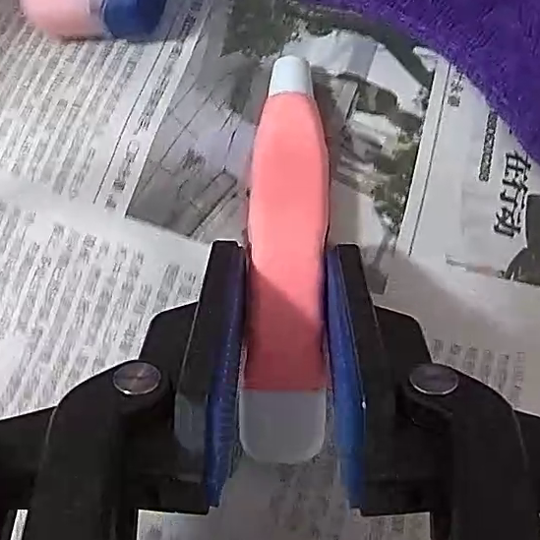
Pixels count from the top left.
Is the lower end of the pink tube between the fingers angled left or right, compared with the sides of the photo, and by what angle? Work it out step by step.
Ends: lower <282, 463>; upper <293, 56>
Result: 2 degrees left
